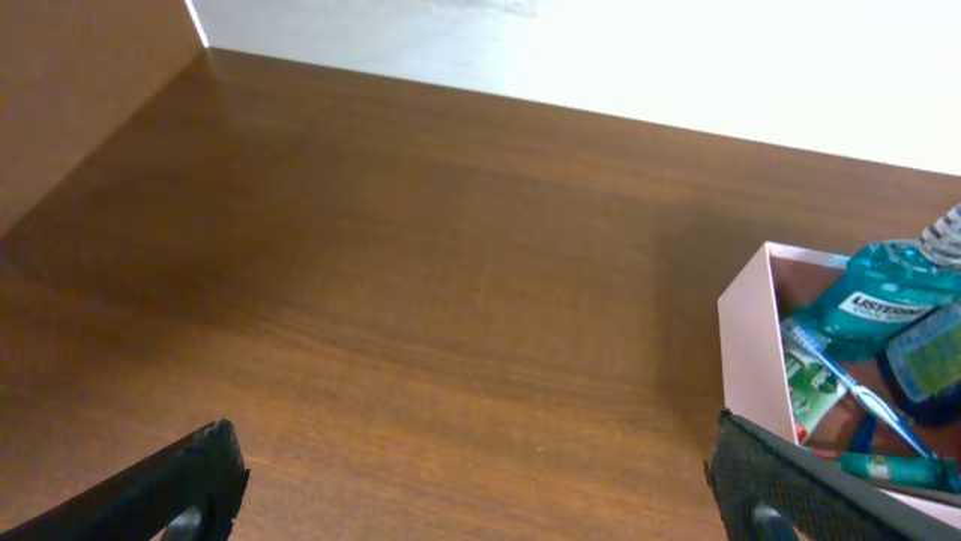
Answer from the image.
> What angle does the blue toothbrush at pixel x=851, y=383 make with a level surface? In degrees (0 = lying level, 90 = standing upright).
12 deg.
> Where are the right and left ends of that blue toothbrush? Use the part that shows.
x=933, y=458 and x=784, y=322
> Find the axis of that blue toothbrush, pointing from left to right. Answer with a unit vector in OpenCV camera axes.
[0.66, 0.71, -0.24]
